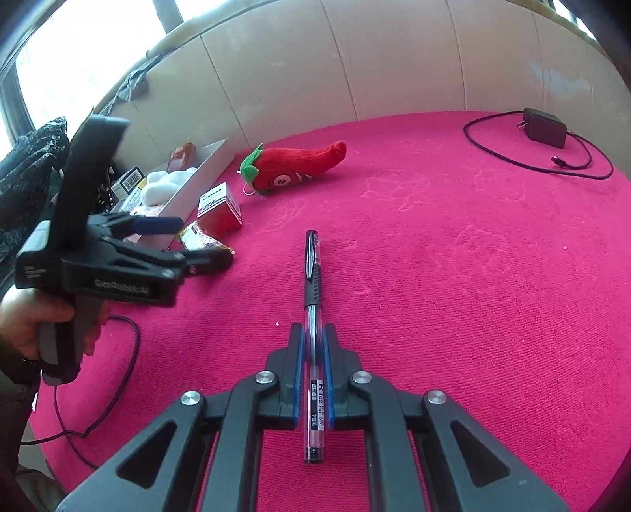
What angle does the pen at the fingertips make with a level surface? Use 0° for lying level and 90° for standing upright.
1°.
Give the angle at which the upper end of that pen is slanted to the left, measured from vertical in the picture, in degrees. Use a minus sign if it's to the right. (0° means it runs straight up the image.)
1
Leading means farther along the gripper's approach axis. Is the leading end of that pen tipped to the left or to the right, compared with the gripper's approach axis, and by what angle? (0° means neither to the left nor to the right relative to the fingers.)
1° to the left.
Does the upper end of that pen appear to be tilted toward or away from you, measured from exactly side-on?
Away from me.
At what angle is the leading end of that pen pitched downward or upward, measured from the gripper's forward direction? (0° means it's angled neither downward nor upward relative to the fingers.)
33° upward.
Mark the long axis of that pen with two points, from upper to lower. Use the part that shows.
(311,230) and (316,463)
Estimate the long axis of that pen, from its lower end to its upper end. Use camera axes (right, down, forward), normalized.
[-0.02, -0.71, 0.71]
